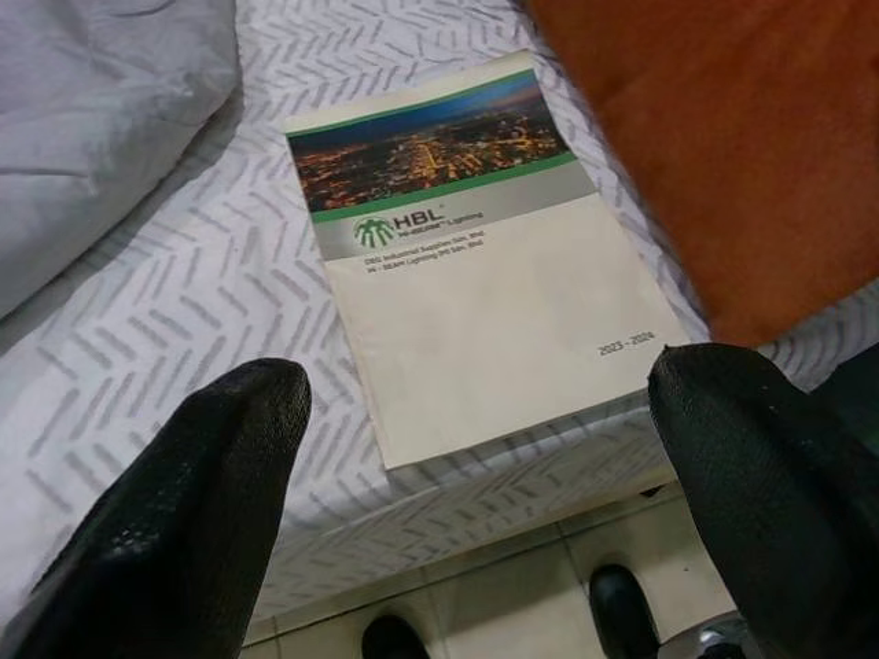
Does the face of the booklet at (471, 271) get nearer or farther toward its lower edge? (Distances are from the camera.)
nearer
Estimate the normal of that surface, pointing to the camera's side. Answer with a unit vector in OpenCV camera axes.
[0.02, -0.46, -0.89]
